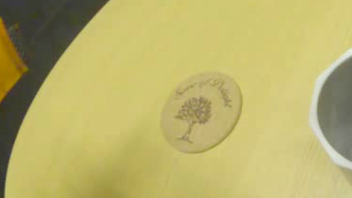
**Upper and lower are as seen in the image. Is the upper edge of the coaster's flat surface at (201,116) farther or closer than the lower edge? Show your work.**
Normal (right, down, forward): [-0.54, -0.52, -0.66]
Result: Farther.

